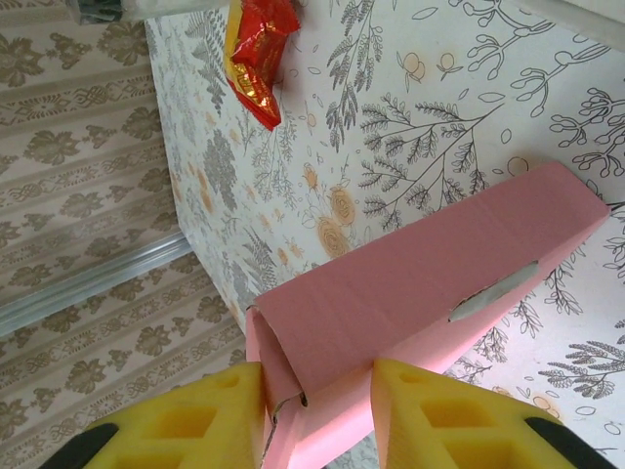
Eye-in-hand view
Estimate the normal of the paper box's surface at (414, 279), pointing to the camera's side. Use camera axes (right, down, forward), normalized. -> (0.15, -0.57, -0.81)
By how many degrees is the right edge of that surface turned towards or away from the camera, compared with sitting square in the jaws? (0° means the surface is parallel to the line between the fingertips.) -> 9° away from the camera
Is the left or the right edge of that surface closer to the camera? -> The left edge
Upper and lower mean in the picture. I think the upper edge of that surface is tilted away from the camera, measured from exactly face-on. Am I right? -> Yes
